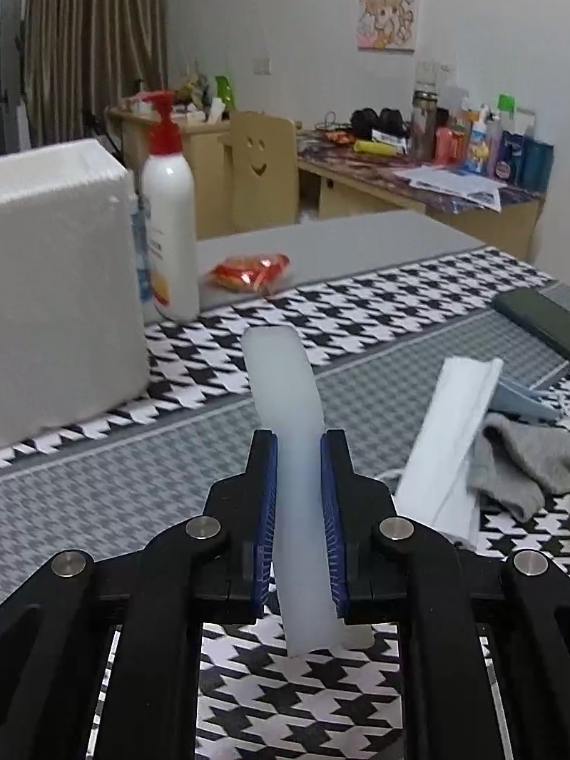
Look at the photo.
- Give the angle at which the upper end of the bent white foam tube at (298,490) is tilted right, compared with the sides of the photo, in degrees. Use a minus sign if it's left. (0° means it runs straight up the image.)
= -4
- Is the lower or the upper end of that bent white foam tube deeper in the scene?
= upper
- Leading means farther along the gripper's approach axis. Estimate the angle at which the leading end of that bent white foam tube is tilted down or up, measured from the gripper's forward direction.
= 37° up
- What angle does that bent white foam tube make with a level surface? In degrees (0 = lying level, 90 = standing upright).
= 19°
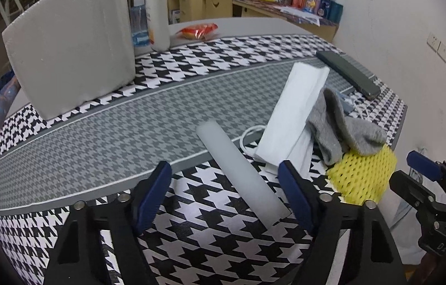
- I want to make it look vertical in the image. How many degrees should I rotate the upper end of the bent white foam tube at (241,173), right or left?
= turn it 38° right
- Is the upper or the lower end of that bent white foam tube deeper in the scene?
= upper
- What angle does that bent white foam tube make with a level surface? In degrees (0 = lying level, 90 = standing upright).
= 4°
